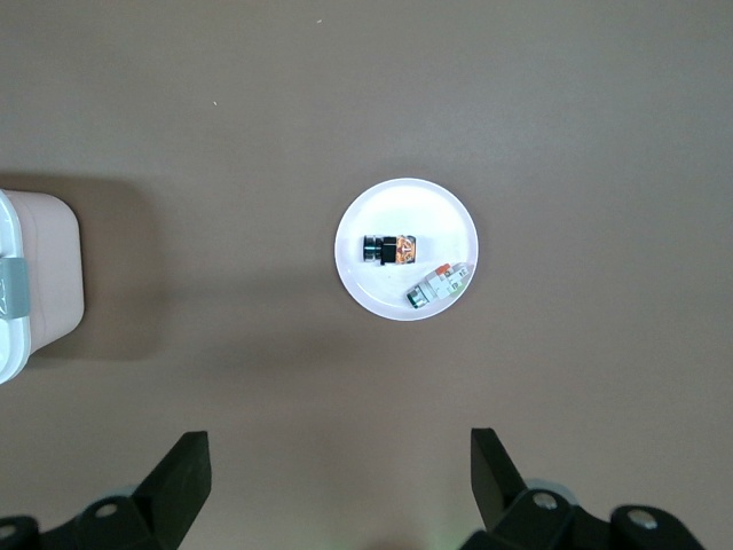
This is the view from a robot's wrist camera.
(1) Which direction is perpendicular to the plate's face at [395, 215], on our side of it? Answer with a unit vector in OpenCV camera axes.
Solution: (-0.03, 0.17, -0.98)
